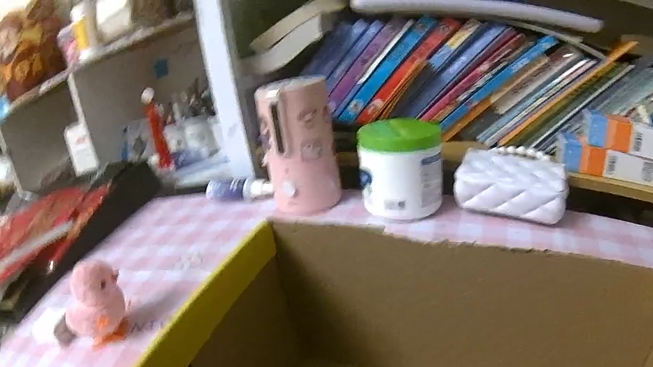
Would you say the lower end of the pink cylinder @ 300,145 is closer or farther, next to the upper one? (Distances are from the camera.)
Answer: farther
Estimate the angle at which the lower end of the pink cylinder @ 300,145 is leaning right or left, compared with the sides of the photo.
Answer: right by 10 deg
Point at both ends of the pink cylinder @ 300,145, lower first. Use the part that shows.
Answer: 313,213 and 289,79
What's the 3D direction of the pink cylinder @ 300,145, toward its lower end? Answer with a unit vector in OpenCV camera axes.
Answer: (0.16, 0.92, 0.35)
